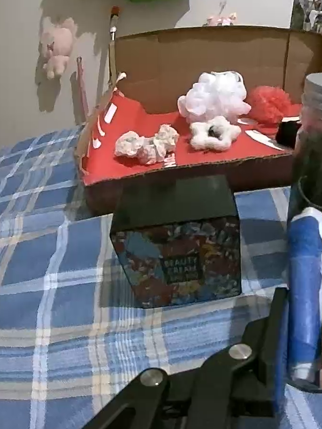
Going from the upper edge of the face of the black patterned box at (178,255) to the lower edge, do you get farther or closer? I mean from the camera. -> farther
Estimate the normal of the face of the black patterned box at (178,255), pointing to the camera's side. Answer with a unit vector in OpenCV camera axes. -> x=-0.03, y=0.60, z=-0.80
